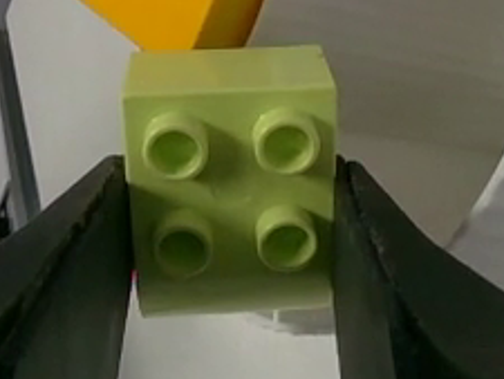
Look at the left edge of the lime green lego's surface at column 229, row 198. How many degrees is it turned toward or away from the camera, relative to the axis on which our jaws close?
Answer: 1° toward the camera
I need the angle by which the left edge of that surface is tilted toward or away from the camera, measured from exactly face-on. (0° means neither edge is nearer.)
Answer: 2° away from the camera
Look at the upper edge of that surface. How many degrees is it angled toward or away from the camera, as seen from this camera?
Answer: 26° toward the camera
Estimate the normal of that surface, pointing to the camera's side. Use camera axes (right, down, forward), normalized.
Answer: [0.00, 0.43, -0.90]
